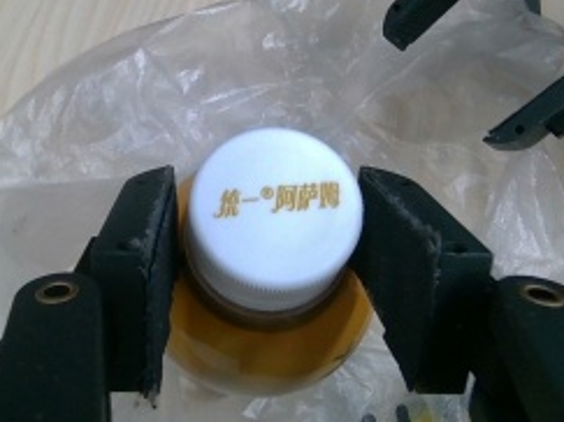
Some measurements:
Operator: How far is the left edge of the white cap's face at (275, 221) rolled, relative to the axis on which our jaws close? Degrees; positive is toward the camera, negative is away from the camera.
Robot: 3
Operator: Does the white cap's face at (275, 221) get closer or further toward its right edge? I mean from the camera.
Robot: further
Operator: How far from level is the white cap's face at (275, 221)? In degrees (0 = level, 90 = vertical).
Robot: 5°
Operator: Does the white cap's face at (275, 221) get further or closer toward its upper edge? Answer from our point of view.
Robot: further
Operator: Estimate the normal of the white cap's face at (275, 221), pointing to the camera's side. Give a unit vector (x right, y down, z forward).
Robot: (0.16, -0.26, -0.95)
